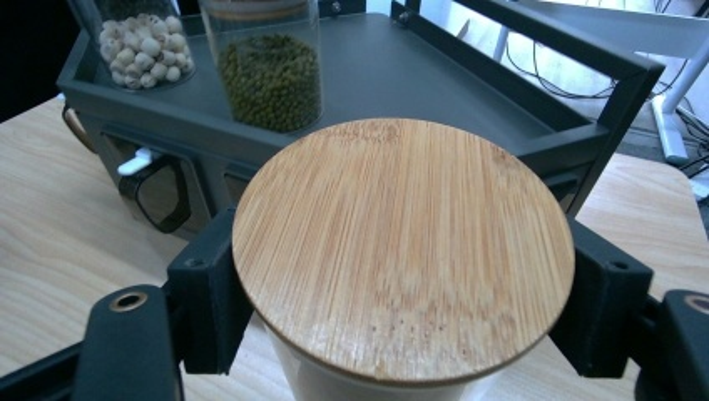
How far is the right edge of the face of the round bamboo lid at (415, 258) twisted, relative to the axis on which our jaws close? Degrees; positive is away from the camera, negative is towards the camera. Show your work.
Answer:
Normal (right, down, forward): x=-0.01, y=-0.70, z=-0.72
Line between the fingertips: x=1.00, y=0.01, z=0.01
Result: -1
